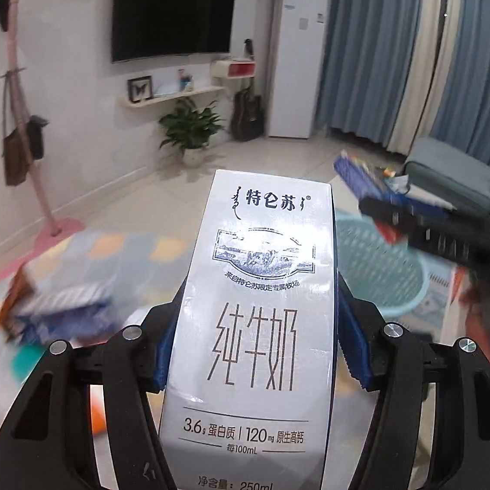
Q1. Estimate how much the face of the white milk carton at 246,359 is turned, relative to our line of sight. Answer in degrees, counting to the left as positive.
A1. 1

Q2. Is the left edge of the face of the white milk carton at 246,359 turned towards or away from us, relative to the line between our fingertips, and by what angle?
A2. Towards by 2°

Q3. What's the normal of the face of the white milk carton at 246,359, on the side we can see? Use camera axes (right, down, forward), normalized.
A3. (-0.01, -0.54, -0.84)

